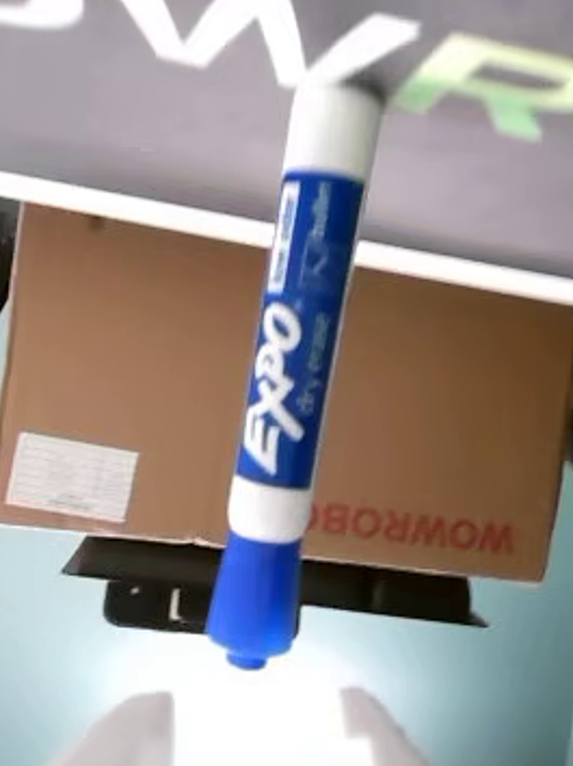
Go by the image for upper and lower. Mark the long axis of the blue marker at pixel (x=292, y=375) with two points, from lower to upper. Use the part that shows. (x=246, y=668) and (x=338, y=85)
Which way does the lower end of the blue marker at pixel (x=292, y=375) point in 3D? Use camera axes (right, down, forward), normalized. [-0.16, 0.99, 0.07]
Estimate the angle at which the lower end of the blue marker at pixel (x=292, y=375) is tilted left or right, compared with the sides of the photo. left by 9 deg
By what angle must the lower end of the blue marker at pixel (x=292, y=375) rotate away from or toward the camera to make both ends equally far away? turn it toward the camera by 4 deg
